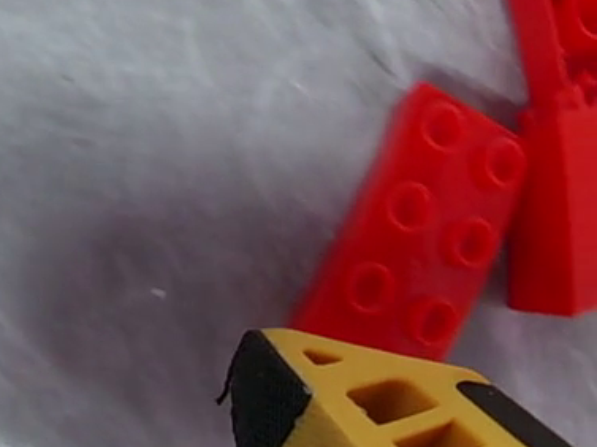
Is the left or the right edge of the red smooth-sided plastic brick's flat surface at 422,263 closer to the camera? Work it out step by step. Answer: Normal (right, down, forward): (0.11, -0.04, -0.99)
Result: left
